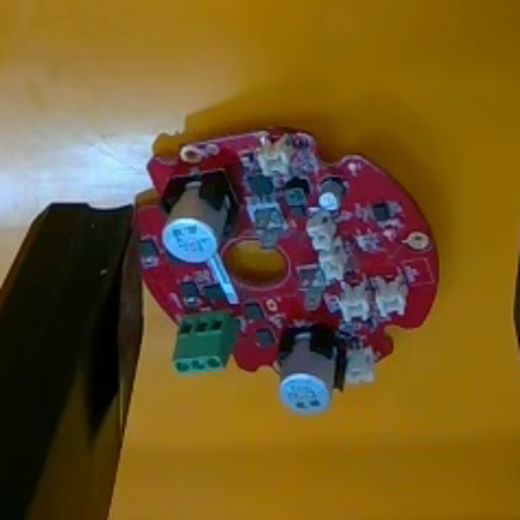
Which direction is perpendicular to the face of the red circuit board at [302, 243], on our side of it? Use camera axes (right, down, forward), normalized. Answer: x=-0.17, y=0.72, z=-0.68
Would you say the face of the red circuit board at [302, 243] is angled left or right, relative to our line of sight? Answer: left
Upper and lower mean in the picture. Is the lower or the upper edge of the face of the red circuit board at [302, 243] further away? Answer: lower
